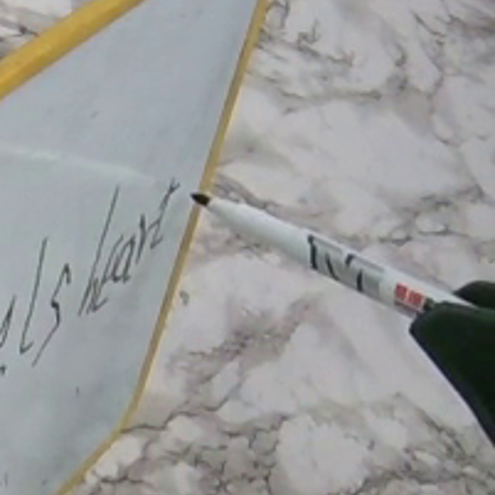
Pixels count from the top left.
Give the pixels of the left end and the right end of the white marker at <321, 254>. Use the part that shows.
<193, 195> and <461, 318>
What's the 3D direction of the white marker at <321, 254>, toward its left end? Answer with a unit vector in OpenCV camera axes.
(-0.84, -0.48, 0.27)
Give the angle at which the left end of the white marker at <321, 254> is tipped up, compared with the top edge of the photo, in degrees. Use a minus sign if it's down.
25
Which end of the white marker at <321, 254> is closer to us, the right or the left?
Right.
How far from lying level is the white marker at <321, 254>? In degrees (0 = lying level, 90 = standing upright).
33 degrees.
